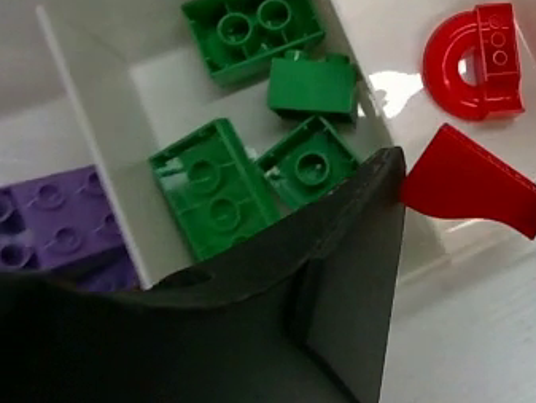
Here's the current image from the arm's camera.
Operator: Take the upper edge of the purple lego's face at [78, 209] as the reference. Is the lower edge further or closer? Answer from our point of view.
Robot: Closer
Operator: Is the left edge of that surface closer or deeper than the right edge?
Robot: Closer
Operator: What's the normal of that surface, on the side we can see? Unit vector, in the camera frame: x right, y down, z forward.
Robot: (0.43, -0.23, -0.87)
